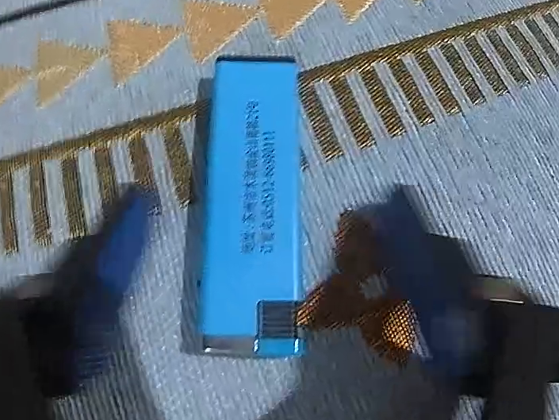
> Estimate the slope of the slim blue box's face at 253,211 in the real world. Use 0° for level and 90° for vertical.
1°.
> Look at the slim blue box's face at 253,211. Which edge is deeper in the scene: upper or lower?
The upper edge.
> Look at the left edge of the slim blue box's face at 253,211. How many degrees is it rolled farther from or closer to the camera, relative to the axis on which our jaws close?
1° closer to the camera.
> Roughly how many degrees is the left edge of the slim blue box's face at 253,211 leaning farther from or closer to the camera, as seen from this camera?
1° closer to the camera.
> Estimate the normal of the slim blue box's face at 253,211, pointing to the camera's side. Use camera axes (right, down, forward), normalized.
[0.06, -0.31, -0.95]
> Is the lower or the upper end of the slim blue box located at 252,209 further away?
The upper end.
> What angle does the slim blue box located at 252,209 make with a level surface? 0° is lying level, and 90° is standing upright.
0°.
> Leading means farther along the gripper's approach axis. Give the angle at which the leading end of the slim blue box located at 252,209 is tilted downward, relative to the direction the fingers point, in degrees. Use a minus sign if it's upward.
-40
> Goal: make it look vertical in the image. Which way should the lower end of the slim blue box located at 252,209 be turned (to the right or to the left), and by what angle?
Turn it 2° to the left.
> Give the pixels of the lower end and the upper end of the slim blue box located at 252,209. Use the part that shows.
256,357 and 248,59
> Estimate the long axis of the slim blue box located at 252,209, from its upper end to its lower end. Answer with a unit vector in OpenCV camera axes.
[0.05, 0.95, -0.31]
